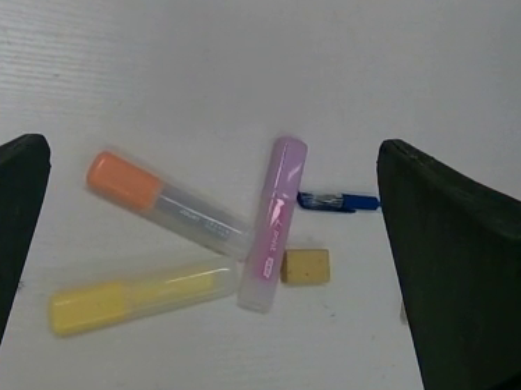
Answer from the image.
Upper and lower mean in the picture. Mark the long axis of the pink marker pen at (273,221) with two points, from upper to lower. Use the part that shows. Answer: (293,138) and (253,310)
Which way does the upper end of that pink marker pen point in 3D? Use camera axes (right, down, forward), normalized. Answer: [0.24, -0.96, 0.15]
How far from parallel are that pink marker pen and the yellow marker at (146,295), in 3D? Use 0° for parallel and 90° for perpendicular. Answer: 65 deg
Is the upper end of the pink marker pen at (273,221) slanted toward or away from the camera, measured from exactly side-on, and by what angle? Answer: 7 deg away from the camera
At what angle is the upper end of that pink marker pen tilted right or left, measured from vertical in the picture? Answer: 13 deg right
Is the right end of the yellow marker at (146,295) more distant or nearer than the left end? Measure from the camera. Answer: more distant
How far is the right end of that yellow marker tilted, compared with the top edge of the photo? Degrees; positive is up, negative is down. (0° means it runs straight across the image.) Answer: 13
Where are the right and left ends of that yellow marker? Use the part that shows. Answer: (237,273) and (49,318)
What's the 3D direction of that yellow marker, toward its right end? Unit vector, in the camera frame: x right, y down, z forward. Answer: [0.86, -0.15, 0.48]
